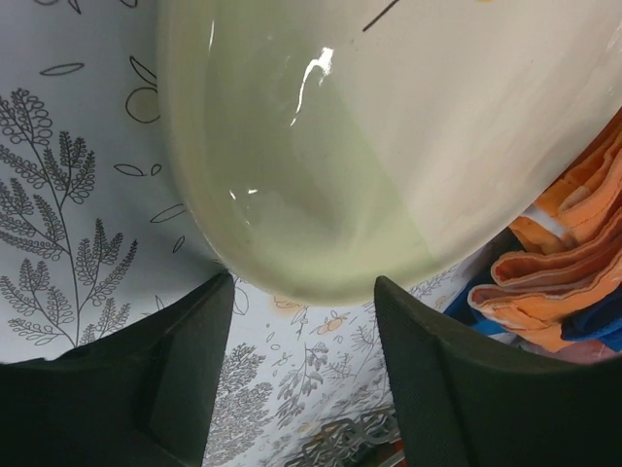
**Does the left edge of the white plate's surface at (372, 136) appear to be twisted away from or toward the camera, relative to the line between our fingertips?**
toward the camera

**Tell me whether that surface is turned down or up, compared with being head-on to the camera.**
down

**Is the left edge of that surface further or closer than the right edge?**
closer

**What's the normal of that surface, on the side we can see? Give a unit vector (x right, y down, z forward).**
(0.48, 0.58, -0.66)

